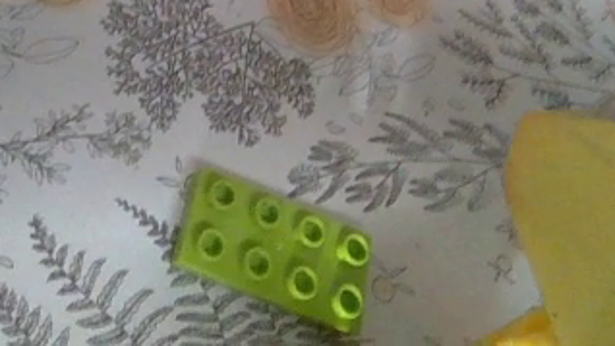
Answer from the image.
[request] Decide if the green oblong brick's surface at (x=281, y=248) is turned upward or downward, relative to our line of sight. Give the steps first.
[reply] Normal (right, down, forward): (0.46, -0.21, -0.86)
Result: Up.
